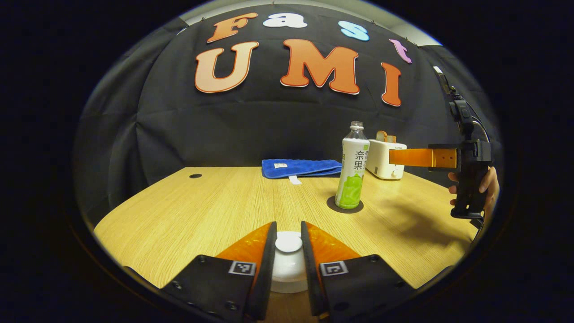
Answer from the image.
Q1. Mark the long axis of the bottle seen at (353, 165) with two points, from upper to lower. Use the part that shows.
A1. (357, 121) and (344, 208)

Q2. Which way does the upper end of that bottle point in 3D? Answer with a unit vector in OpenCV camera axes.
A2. x=-0.01, y=-0.96, z=-0.28

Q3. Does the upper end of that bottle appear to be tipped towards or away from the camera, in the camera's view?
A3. towards

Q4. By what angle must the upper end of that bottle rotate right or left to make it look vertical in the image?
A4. turn it left by 8°

